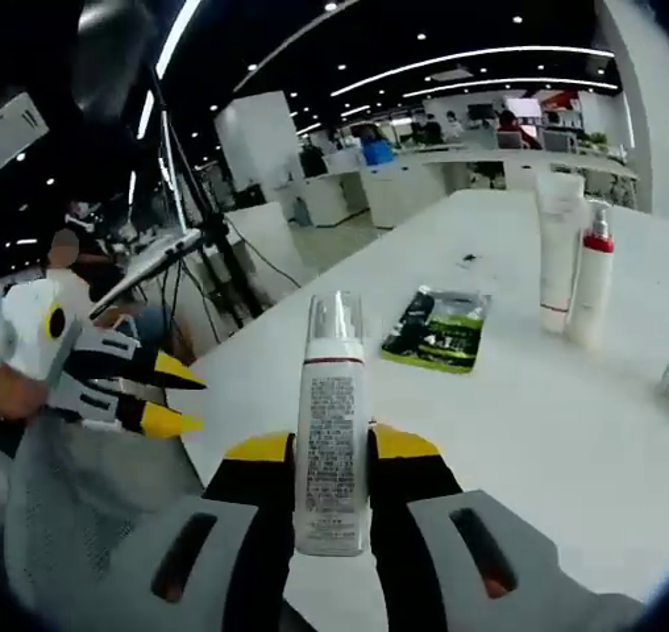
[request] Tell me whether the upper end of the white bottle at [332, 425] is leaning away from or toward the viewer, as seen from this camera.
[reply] away
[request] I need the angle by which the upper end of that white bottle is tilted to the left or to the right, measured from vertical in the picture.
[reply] 1° right
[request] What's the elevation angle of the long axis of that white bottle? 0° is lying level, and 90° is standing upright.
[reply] 18°
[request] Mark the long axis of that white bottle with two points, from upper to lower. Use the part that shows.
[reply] [334, 291] and [330, 556]
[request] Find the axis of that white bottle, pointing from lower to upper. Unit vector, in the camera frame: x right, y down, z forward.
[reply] [0.01, -0.79, 0.62]
